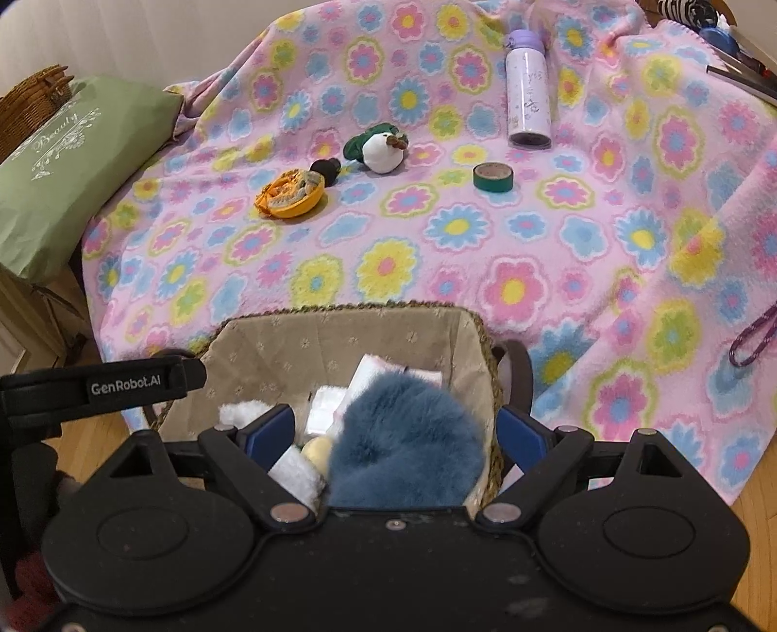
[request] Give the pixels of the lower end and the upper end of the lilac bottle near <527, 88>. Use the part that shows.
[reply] <529, 147> and <522, 29>
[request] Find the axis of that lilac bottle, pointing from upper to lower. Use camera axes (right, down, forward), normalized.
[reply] [-0.05, 0.99, 0.14]
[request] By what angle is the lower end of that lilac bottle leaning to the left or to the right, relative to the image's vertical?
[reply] 3 deg to the right
